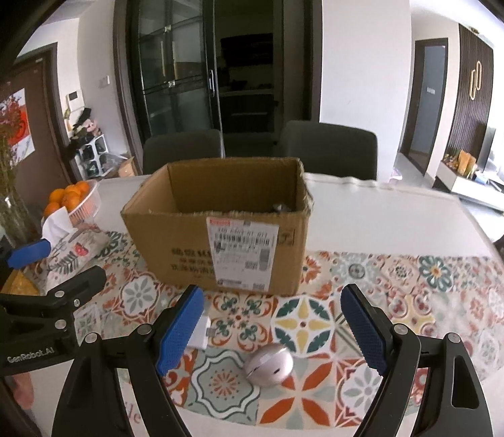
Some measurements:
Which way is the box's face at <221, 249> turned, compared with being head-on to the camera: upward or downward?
down
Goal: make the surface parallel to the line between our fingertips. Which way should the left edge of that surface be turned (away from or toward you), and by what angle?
turn it toward me by 4 degrees
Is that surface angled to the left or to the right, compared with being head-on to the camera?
left
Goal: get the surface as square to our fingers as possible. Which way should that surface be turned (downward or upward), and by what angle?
turn it up by 28 degrees
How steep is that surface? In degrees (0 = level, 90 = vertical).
89 degrees
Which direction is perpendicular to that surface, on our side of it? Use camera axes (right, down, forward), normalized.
(-0.13, 0.63, -0.77)
